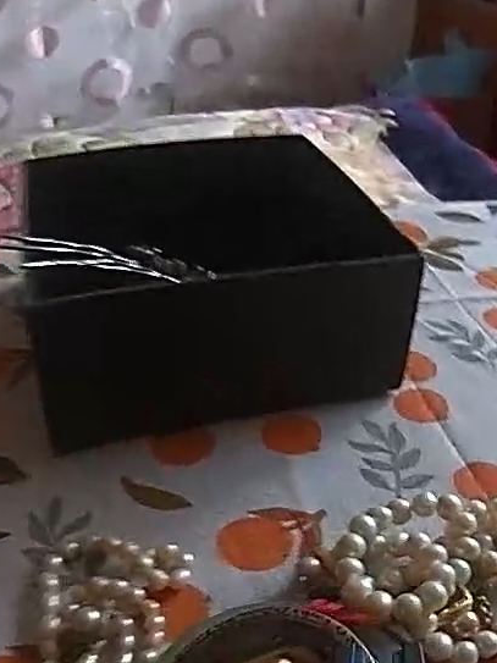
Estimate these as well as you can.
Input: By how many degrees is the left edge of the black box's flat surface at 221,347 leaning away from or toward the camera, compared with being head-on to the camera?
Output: Toward by 18 degrees.
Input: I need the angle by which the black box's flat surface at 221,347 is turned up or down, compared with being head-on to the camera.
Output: Down by 35 degrees.
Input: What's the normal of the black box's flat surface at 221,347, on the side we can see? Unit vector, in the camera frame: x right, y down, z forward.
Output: (0.28, 0.54, -0.80)
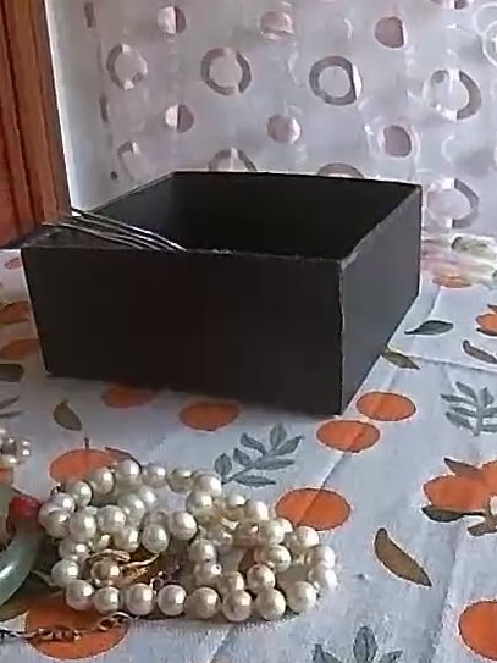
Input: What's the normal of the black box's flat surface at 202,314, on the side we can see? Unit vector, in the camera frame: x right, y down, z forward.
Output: (-0.39, 0.40, -0.83)
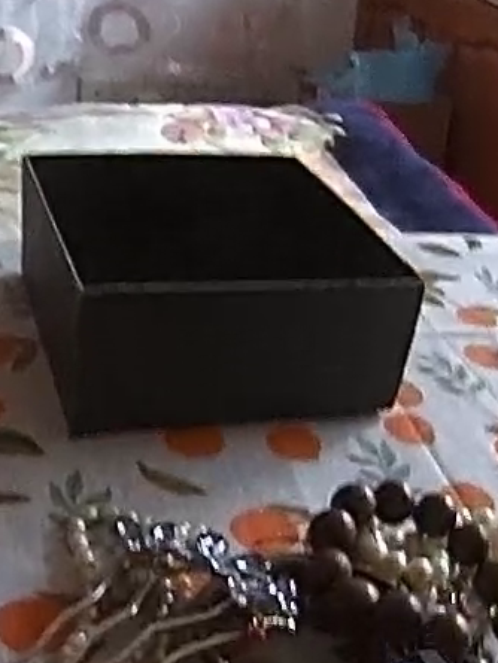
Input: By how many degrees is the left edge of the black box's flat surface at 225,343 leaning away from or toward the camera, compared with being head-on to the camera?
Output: Toward by 21 degrees.
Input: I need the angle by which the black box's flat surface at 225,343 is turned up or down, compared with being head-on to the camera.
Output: Down by 34 degrees.
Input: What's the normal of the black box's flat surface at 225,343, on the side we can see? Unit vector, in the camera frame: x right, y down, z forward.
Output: (0.32, 0.53, -0.79)
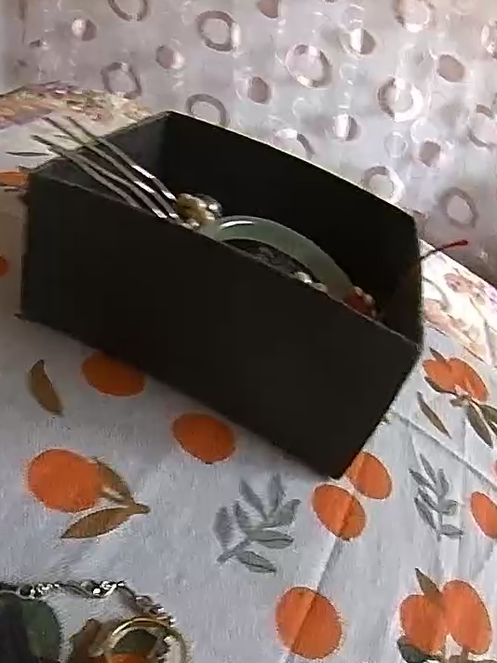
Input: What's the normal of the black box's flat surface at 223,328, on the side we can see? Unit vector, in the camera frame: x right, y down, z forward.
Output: (-0.29, 0.47, -0.83)
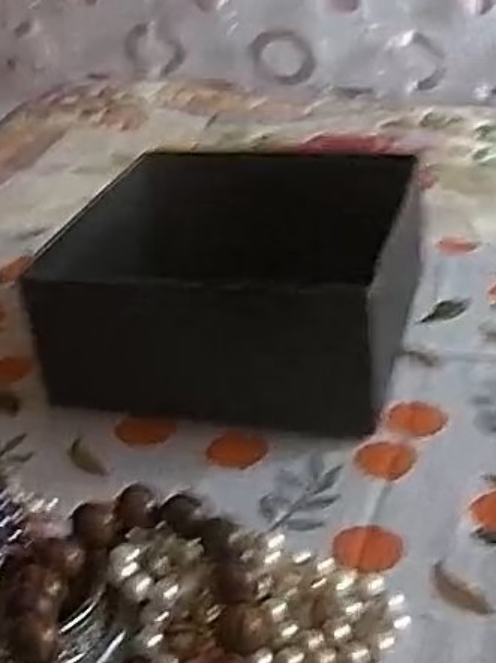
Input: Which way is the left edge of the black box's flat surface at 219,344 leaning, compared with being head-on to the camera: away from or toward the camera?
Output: Away.
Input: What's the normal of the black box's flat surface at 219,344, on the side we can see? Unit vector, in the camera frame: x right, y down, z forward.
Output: (-0.29, 0.53, -0.80)
